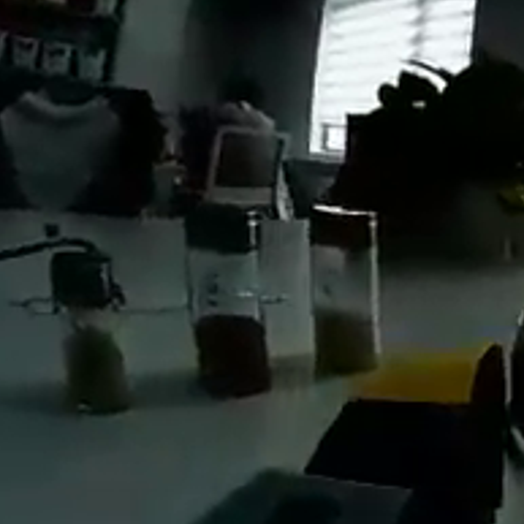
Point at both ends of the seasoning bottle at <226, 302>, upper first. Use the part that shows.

<221, 206> and <239, 397>

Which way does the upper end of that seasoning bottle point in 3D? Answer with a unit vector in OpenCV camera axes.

(-0.01, -0.98, -0.18)

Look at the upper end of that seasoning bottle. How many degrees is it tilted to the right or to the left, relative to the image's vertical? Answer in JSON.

{"direction": "left", "degrees": 5}

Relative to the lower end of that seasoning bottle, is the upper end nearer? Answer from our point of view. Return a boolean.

true

